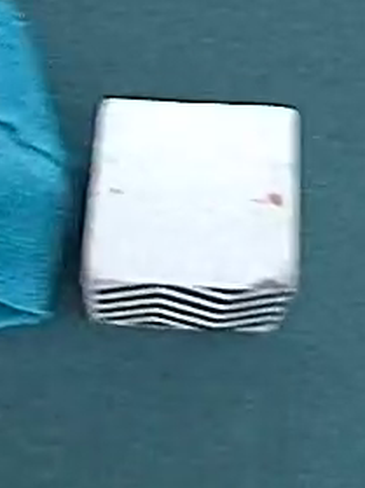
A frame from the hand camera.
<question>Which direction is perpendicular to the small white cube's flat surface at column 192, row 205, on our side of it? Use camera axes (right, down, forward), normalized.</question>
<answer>x=0.05, y=-0.24, z=-0.97</answer>
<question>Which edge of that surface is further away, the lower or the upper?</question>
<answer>the upper edge</answer>
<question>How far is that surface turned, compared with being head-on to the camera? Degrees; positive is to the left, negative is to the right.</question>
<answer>-4</answer>
